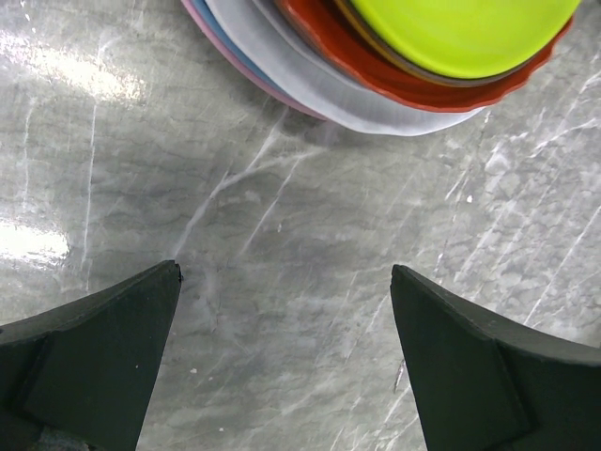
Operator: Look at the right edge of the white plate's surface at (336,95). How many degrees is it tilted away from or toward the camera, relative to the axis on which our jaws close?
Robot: 25 deg away from the camera
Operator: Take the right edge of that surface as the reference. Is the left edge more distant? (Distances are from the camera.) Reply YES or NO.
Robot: NO
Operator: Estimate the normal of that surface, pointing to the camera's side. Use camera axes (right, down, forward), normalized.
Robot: [0.41, 0.34, -0.85]
